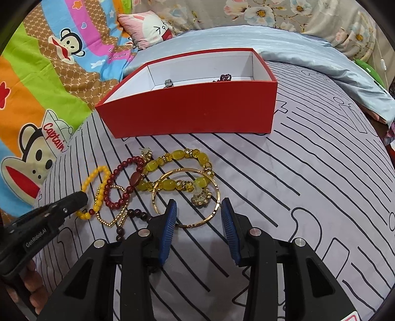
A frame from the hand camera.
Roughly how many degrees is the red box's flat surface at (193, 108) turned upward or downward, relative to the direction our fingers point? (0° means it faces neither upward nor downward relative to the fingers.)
42° down
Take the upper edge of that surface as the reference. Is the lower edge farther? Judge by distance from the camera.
Yep
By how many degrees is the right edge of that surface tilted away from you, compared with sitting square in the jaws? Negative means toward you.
-9
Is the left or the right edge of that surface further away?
Left
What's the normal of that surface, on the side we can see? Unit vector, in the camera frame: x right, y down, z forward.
[-0.16, 0.81, -0.57]
